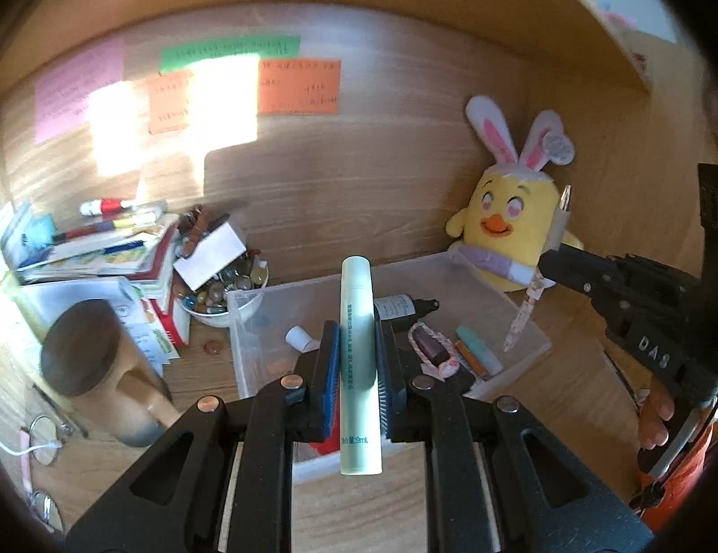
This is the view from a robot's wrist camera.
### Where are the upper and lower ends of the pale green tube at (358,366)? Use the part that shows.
(356,256) and (361,474)

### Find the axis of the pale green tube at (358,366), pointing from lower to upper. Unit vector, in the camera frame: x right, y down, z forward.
x=-0.02, y=-0.83, z=0.56

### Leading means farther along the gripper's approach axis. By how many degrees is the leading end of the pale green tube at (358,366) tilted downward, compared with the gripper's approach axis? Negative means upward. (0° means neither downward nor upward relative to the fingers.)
-37

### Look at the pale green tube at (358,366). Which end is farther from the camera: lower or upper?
the upper end

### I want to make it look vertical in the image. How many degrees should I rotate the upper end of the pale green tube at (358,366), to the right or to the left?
turn it 1 degree to the right

